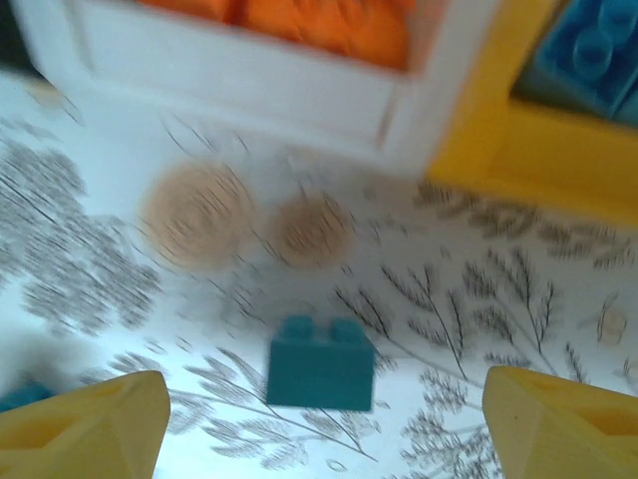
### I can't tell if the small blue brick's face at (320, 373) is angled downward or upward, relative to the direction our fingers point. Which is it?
upward

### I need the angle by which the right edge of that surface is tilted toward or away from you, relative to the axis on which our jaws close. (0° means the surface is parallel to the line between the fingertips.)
3° away from me

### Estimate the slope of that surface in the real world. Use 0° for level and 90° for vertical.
2°

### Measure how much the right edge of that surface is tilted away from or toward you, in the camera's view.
3° away from me

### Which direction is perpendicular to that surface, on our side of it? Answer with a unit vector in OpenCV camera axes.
x=0.04, y=-0.11, z=-0.99

